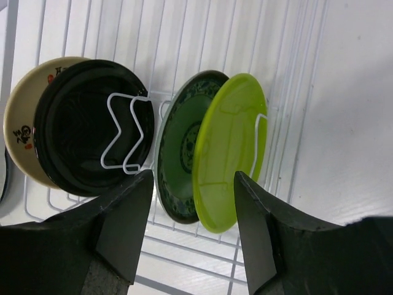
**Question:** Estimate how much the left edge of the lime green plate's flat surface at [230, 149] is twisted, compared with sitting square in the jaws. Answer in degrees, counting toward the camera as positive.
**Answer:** 55

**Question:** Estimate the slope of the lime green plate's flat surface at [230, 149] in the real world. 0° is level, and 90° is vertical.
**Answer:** 70 deg.

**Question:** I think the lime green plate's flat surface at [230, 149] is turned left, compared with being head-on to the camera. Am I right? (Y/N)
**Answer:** N

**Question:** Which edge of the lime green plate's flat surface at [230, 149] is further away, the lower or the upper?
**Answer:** The lower edge.

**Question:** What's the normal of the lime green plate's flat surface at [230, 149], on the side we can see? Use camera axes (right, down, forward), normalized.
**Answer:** (0.81, 0.20, -0.56)

